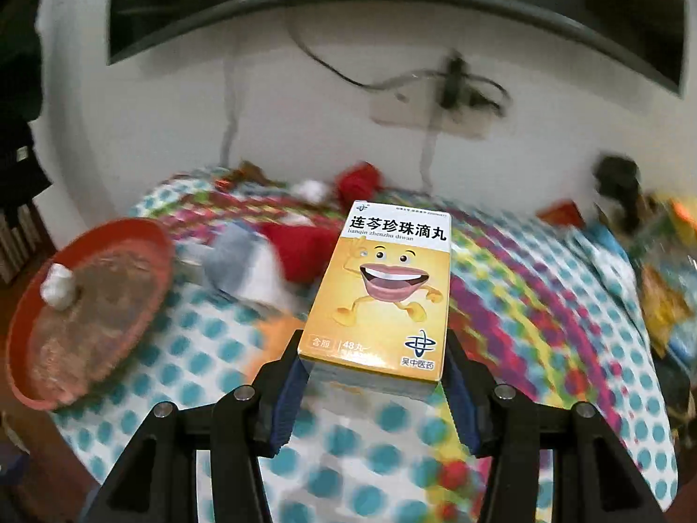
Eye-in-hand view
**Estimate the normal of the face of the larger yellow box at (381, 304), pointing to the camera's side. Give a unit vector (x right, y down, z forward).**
x=-0.06, y=-0.63, z=-0.78

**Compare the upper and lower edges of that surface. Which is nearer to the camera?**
Lower.

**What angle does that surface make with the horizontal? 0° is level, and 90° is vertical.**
9 degrees.

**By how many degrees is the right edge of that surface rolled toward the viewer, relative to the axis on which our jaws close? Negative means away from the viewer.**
0

